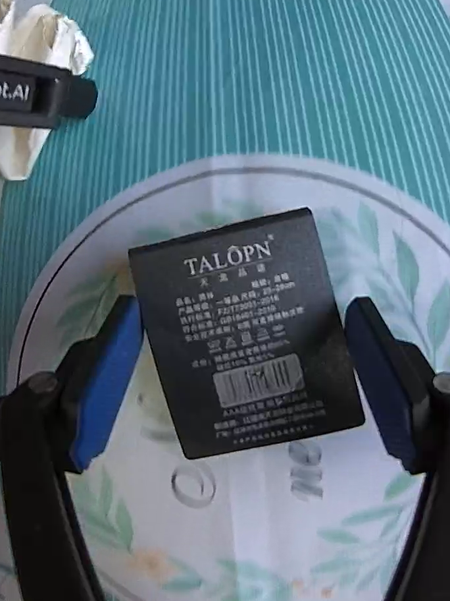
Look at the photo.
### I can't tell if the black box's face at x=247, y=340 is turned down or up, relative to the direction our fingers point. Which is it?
up

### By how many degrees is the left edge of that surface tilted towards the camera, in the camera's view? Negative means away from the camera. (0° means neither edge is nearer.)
0

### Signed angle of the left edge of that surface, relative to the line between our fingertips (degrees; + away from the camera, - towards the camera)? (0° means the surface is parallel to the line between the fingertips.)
0

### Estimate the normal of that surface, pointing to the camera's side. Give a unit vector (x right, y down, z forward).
x=-0.05, y=0.05, z=-1.00

